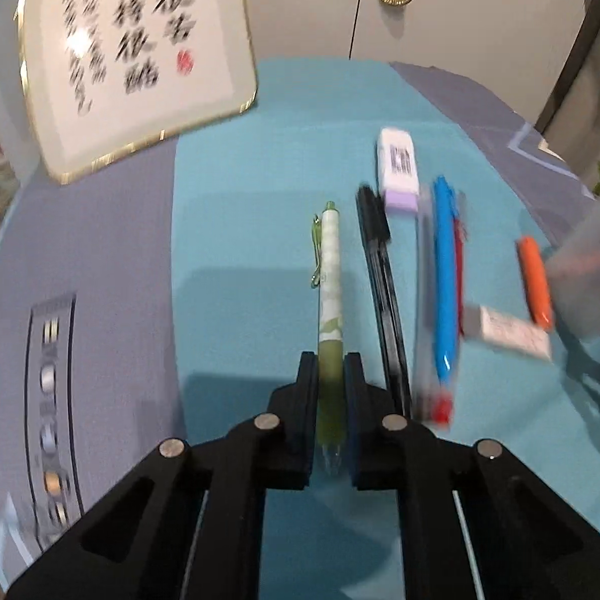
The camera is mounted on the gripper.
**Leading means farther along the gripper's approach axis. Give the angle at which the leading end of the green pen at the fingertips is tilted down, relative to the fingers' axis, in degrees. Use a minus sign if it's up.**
-42

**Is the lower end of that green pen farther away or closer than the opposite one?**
Closer

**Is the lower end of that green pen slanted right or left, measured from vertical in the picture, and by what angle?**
1° right

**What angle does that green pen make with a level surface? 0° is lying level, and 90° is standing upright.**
2°

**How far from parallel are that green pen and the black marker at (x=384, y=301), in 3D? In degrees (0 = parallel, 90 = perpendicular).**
4°

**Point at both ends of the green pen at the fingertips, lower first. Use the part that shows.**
(x=334, y=472) and (x=328, y=202)

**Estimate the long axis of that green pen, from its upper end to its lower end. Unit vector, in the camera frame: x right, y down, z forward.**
[-0.03, 0.87, -0.49]

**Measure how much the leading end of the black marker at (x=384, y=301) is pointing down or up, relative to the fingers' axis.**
45° up

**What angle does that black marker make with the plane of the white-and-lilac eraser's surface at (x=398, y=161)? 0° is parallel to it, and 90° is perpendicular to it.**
4°

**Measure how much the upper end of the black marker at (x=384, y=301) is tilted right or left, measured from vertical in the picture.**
9° left

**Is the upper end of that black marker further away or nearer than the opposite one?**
Further away

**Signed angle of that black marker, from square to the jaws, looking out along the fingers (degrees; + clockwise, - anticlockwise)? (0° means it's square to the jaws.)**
-6

